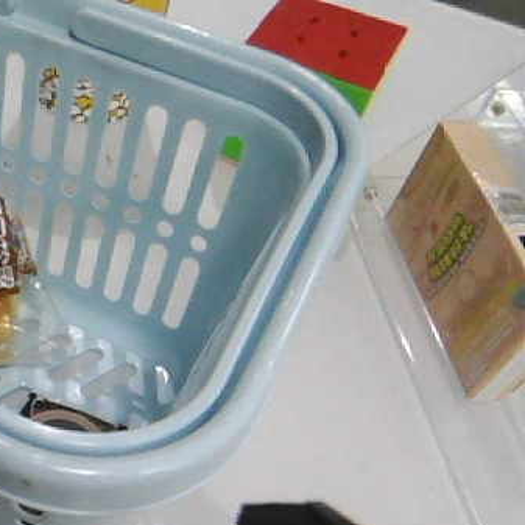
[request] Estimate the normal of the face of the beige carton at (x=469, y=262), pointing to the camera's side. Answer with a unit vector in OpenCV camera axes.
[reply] x=-0.93, y=-0.02, z=-0.36
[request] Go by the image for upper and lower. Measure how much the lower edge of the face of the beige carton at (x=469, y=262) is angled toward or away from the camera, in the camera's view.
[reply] toward the camera by 4 degrees
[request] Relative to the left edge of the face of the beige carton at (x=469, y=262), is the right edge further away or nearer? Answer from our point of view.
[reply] nearer
